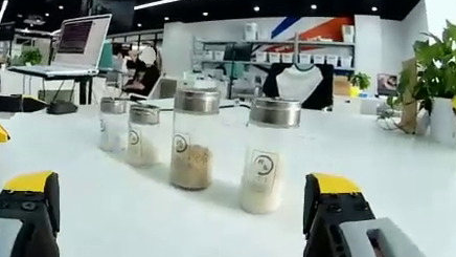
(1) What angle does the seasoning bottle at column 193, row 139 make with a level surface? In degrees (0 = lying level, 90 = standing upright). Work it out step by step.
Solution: Ends: upper column 197, row 88; lower column 188, row 189
Axis, lower to upper (right, down, forward): [0.09, -0.97, -0.23]
Up: [0.09, -0.97, -0.23]
Result: 90 degrees
